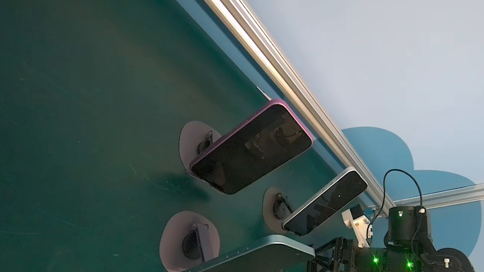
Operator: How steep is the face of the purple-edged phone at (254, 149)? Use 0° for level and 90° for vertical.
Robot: 76°
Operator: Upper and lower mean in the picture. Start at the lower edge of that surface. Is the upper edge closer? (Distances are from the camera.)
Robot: yes
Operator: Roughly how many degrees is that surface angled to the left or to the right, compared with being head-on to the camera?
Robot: 3° left
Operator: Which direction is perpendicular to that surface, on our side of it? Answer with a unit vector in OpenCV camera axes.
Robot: [-0.07, 0.64, -0.76]
